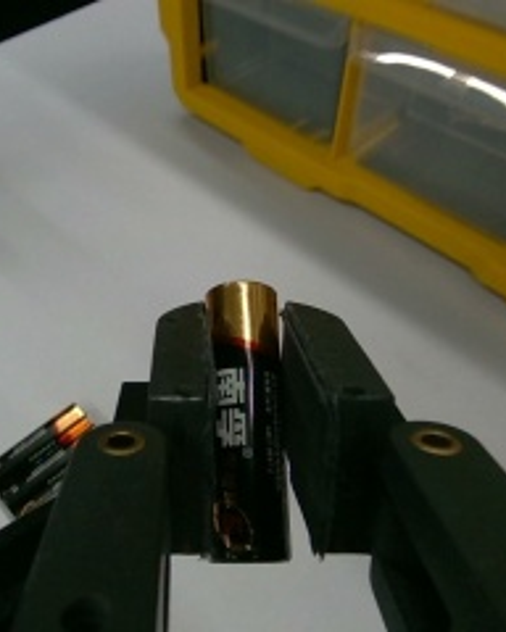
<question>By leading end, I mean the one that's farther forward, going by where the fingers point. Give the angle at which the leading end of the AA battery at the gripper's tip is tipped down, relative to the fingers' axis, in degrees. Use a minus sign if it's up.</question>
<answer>-47</answer>
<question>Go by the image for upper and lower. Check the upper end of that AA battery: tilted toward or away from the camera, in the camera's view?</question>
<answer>Away</answer>
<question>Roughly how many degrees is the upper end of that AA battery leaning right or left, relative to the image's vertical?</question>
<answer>0 degrees</answer>
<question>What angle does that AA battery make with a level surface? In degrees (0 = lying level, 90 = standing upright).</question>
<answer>13 degrees</answer>
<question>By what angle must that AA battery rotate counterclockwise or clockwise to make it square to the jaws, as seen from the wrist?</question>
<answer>Turn it counterclockwise by 2 degrees</answer>
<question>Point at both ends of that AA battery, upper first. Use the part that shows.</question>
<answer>(247, 282) and (247, 560)</answer>
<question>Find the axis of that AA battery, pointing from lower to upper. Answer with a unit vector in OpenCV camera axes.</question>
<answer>x=-0.01, y=-0.91, z=0.42</answer>
